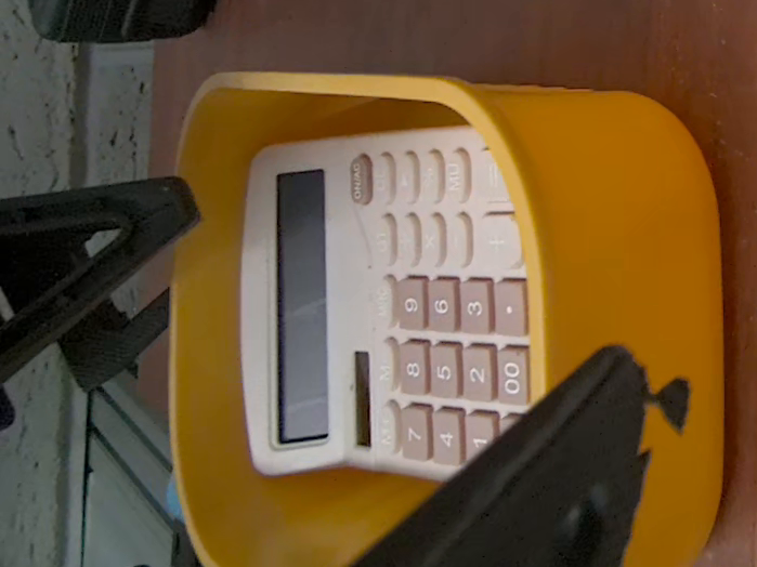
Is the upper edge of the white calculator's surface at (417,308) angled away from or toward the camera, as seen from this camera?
Toward.
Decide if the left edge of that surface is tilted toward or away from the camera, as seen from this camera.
Away.
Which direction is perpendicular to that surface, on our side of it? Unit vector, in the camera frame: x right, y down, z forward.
[-0.87, 0.22, -0.44]
